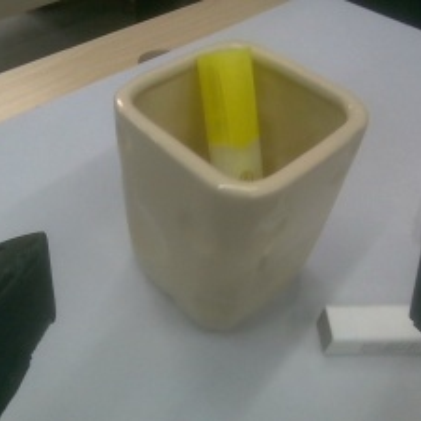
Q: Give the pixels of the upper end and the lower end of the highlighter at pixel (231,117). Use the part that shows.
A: (225,49) and (235,181)
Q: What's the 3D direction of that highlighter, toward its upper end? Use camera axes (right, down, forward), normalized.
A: (-0.09, -0.96, -0.27)
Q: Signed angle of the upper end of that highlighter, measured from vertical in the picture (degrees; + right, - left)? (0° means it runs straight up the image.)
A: -4
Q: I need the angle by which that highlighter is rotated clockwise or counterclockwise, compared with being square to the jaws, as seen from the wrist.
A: 6° counterclockwise
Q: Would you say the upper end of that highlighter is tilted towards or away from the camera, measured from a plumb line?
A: away
